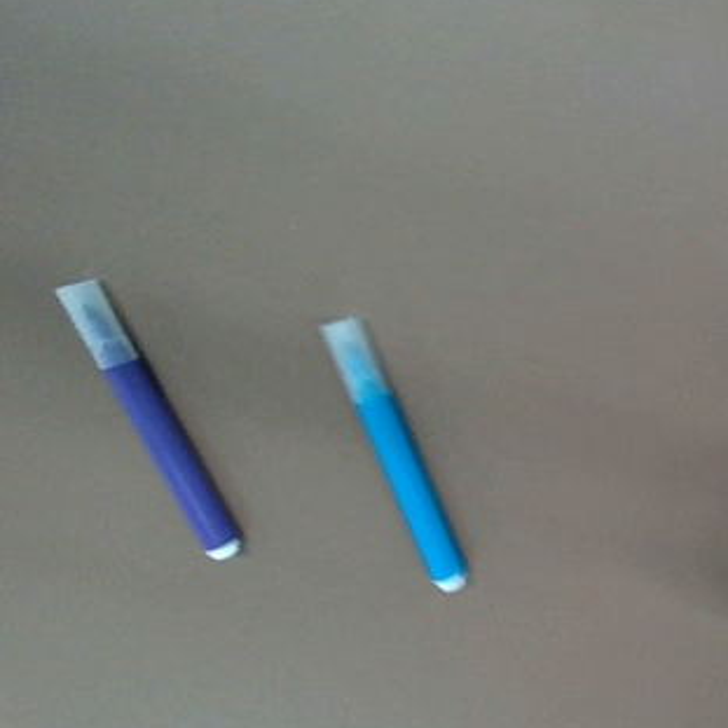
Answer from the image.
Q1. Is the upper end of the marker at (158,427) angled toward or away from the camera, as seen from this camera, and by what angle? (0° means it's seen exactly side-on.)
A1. toward by 6°

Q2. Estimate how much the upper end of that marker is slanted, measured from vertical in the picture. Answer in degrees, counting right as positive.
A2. -30

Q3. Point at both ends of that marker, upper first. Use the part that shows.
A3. (74,283) and (232,556)

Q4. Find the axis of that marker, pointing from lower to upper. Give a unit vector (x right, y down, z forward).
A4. [-0.37, -0.92, -0.12]

